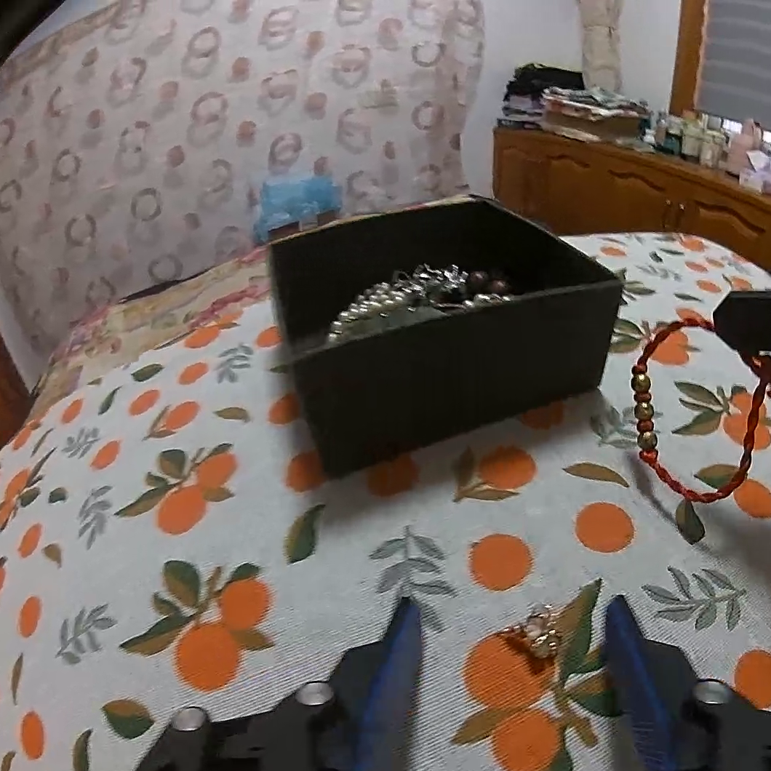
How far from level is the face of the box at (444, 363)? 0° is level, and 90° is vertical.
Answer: 89°
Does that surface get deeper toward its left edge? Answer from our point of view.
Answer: nope
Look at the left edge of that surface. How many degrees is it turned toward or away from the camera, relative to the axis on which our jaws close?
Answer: 29° toward
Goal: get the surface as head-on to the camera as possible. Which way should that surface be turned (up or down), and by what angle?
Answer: turn it 36° up
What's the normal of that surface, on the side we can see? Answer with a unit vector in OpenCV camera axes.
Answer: x=0.30, y=0.57, z=-0.77
